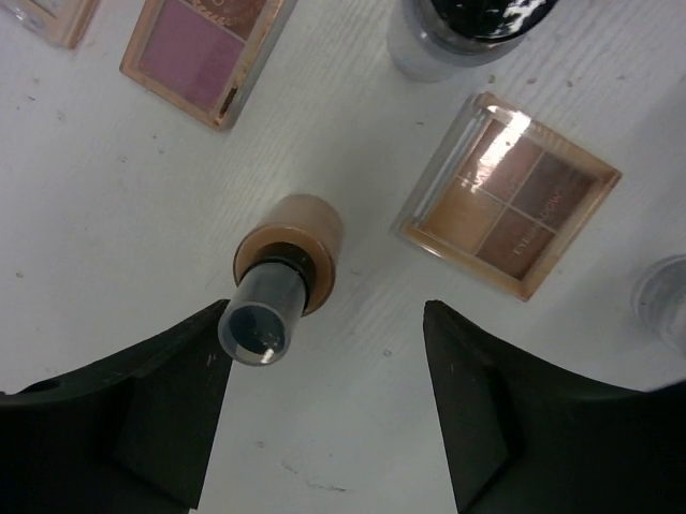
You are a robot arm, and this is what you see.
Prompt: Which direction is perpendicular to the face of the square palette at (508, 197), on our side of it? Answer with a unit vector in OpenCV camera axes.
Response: [-0.10, 0.30, -0.95]

